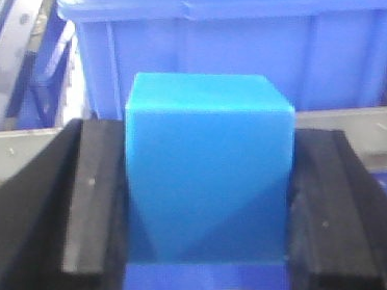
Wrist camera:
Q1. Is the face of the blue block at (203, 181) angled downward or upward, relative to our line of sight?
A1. downward

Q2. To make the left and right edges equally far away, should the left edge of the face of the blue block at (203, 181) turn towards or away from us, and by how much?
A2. turn it 6 deg away from us

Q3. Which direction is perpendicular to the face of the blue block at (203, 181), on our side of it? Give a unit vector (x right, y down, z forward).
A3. [0.06, 0.53, -0.84]

